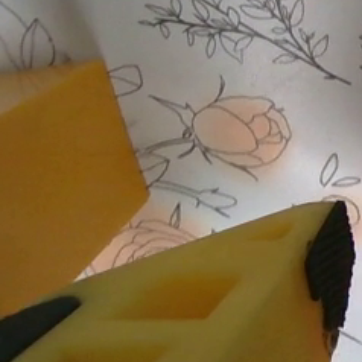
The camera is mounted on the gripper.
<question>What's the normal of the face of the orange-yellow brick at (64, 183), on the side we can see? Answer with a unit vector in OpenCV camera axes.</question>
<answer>(0.84, -0.04, -0.55)</answer>
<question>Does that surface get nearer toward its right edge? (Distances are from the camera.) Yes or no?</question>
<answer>No</answer>
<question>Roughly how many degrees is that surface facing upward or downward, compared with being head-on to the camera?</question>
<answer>Upward by 2°</answer>
